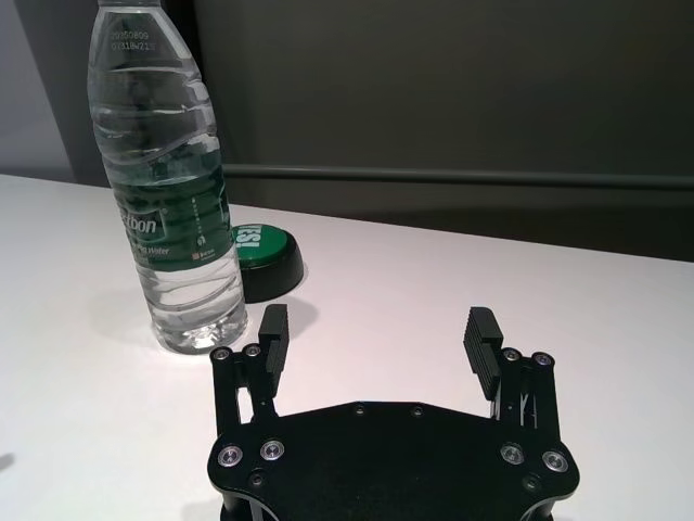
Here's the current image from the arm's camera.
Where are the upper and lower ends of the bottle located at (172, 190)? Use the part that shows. (133, 0) and (205, 351)
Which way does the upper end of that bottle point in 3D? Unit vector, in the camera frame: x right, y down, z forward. (-0.01, -0.88, -0.47)
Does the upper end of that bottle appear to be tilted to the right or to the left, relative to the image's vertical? to the left
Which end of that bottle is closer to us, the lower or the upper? the upper end
